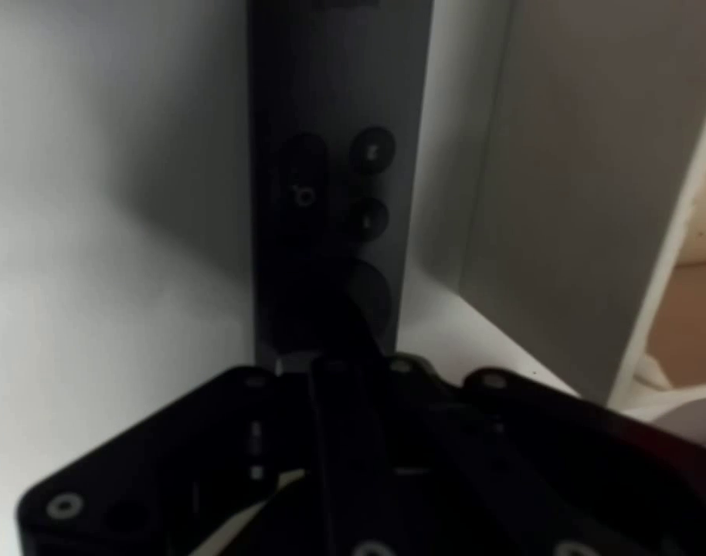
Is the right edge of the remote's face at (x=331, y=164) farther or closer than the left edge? Farther.
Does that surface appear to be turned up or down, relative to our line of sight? Down.
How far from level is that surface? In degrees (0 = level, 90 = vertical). 3°.
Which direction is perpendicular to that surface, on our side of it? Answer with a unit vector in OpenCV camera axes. (0.38, 0.39, -0.84)
